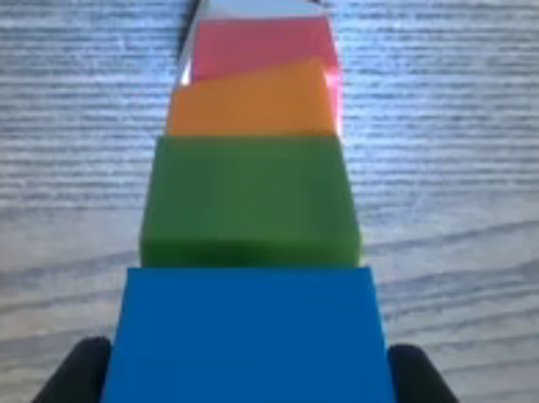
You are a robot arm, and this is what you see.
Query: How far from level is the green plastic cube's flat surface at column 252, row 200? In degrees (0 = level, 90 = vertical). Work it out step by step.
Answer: Normal (right, down, forward): [0.01, -0.82, -0.57]
Up: [0.02, 0.51, -0.86]
Result: 86°
